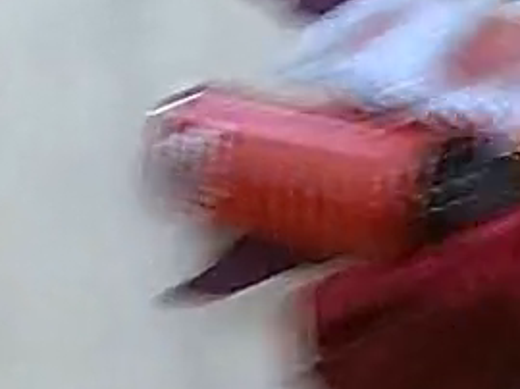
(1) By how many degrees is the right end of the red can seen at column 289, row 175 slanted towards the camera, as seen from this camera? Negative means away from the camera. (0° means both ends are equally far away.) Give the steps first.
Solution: Ends: right column 434, row 211; left column 145, row 137
Axis, left to right (right, down, forward): (0.82, 0.20, -0.53)
Result: 31
